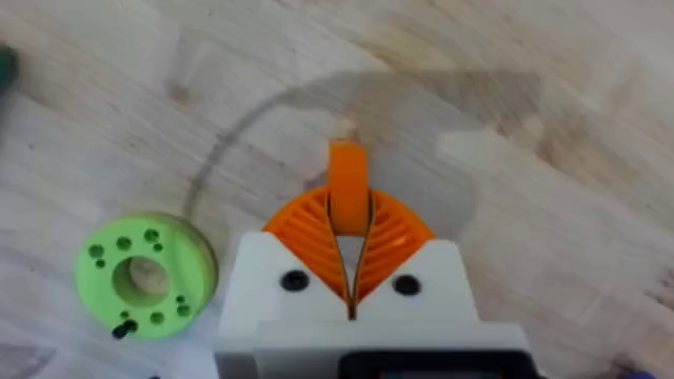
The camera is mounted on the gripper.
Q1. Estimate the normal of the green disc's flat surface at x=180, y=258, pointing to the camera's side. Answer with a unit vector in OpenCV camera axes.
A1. [0.02, 0.20, -0.98]

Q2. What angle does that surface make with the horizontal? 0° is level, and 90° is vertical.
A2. 0 degrees

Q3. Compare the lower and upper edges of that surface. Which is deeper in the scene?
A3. the lower edge

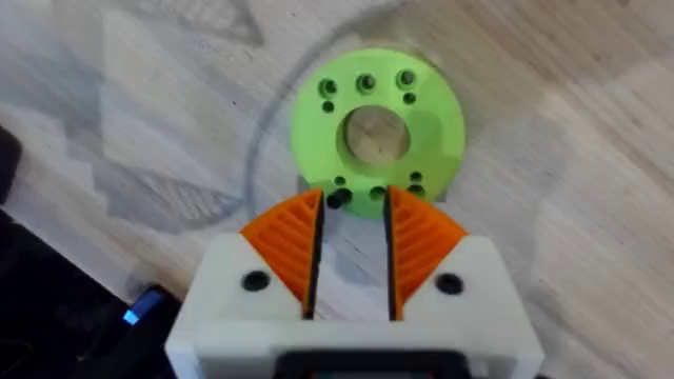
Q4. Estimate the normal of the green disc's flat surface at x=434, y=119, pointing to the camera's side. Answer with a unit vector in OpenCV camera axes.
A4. [-0.21, 0.38, -0.90]

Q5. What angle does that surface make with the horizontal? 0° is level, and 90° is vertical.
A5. 0 degrees

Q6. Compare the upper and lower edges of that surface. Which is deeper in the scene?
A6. the lower edge

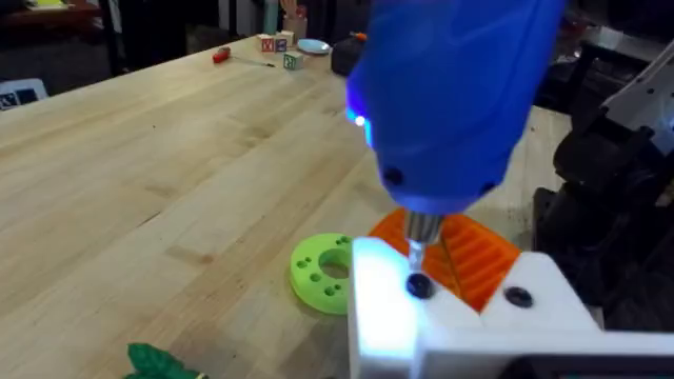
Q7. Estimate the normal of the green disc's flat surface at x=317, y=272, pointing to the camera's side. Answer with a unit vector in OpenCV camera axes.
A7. [0.13, -0.80, -0.59]

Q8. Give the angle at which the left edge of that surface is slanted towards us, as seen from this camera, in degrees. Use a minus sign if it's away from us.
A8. 8

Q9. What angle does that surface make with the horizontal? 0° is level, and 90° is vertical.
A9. 1 degree

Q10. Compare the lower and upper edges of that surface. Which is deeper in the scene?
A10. the upper edge

